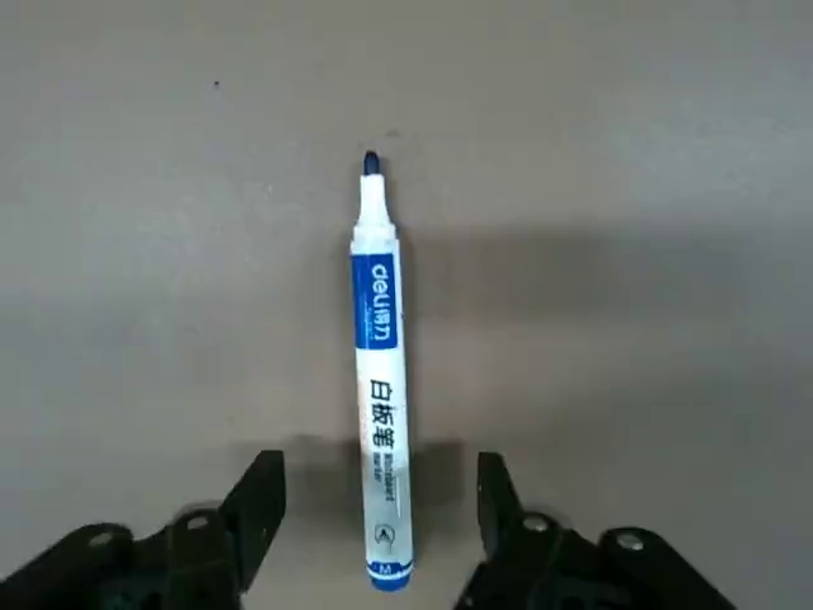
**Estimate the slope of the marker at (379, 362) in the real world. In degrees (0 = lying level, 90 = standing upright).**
1°

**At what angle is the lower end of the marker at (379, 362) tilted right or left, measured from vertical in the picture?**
Right by 3°

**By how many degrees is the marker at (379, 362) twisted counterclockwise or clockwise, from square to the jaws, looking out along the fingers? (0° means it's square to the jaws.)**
Counterclockwise by 2°

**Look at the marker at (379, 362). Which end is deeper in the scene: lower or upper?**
Lower

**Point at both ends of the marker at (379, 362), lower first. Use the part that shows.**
(390, 590) and (369, 151)

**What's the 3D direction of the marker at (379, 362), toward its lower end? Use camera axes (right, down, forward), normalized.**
x=0.04, y=1.00, z=0.09

